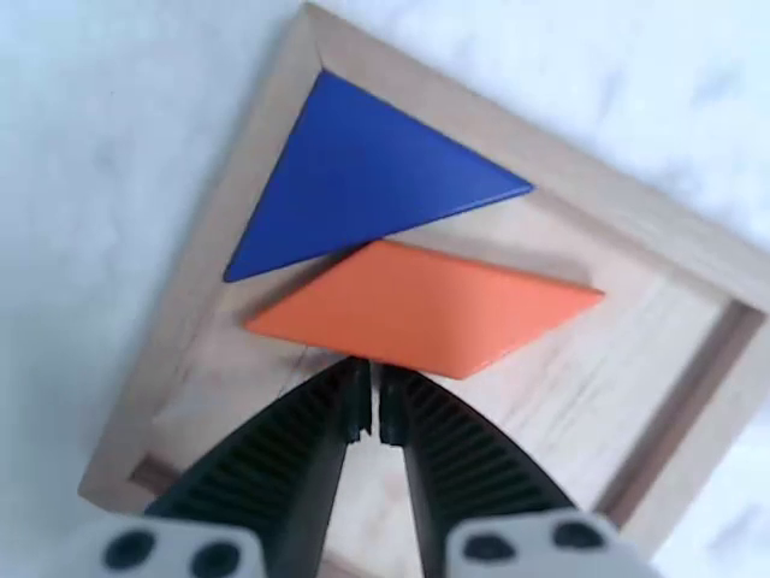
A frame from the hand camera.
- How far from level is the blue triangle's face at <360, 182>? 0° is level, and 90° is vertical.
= 1 deg
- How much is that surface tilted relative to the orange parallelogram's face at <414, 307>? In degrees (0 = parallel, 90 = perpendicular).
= 3 deg
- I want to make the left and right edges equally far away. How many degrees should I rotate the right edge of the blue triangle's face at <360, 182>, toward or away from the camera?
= turn it 6 deg away from the camera
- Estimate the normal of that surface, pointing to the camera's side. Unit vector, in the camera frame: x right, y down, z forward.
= [-0.06, 0.18, -0.98]
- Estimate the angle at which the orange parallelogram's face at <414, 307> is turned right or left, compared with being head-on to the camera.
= 0 deg
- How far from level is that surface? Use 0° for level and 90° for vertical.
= 3 deg
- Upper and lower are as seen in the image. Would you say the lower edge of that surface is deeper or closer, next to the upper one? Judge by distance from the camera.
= deeper
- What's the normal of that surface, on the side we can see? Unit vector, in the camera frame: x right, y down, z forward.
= [-0.06, 0.22, -0.97]
